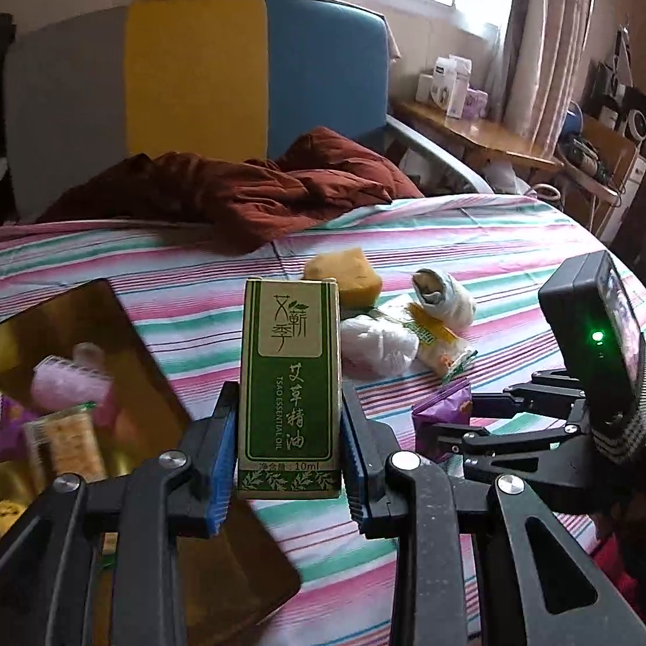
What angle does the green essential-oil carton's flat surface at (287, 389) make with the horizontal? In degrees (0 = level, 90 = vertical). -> 24°
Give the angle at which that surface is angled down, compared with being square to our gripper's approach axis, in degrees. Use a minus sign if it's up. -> -39
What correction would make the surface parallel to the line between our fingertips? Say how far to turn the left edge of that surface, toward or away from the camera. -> turn it toward the camera by 1°
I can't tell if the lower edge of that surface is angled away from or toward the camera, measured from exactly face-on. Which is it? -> toward
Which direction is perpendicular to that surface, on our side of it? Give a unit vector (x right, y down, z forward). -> x=0.09, y=-0.34, z=-0.93
